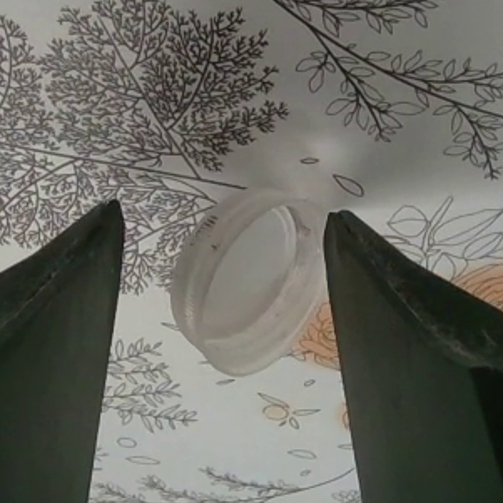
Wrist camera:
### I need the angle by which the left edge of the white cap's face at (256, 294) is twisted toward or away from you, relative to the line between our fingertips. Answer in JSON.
{"direction": "toward", "degrees": 16}

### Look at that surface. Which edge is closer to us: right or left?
the left edge

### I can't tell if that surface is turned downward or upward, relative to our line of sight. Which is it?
down

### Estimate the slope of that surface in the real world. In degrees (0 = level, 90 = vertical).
25°

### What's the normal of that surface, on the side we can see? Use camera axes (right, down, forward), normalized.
[0.30, 0.51, -0.81]

